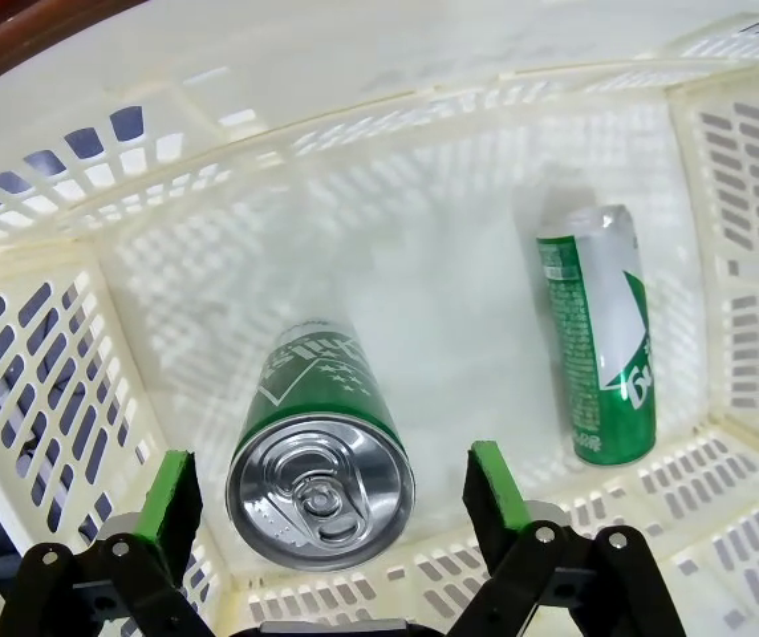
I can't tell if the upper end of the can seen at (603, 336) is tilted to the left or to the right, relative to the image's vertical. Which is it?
Left.
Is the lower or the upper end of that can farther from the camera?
Lower.
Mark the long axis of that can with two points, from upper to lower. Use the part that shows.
(578, 209) and (615, 464)
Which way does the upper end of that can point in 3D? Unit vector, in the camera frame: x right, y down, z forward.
x=-0.28, y=-0.94, z=-0.20
